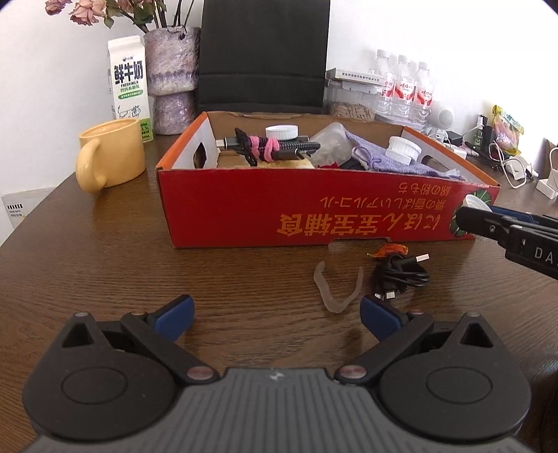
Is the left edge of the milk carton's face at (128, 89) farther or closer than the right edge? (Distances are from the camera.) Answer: Closer
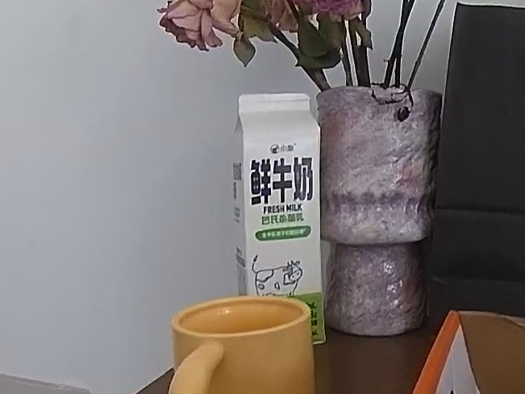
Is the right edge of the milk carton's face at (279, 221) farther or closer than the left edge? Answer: Farther
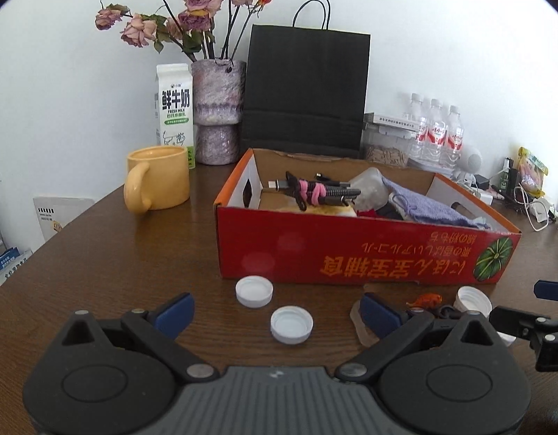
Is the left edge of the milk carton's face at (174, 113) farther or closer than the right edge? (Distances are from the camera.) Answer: Closer
